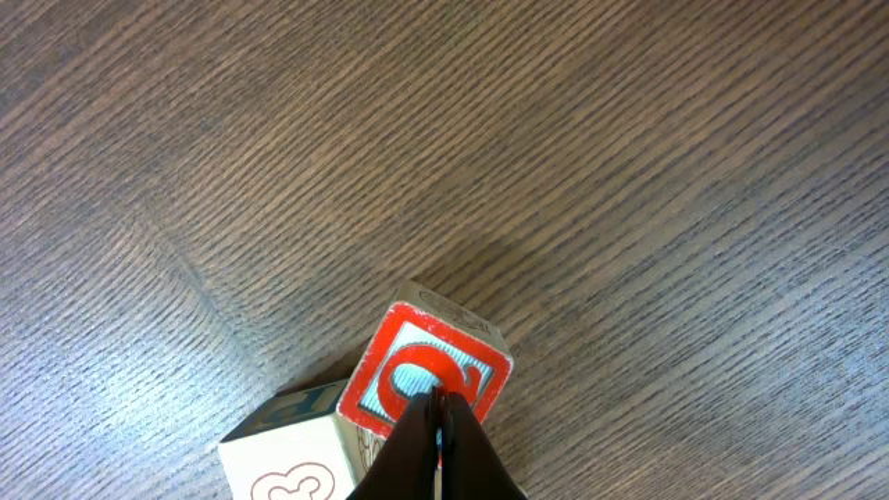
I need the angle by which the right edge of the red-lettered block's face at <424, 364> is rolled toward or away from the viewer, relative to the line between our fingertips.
toward by 1 degree

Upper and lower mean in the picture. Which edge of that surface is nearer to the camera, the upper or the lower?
upper

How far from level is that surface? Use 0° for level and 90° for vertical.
2 degrees

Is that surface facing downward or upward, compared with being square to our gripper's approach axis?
up

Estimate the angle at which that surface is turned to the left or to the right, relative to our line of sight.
left by 3 degrees

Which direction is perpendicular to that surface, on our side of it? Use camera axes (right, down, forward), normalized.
[-0.01, 0.07, -1.00]

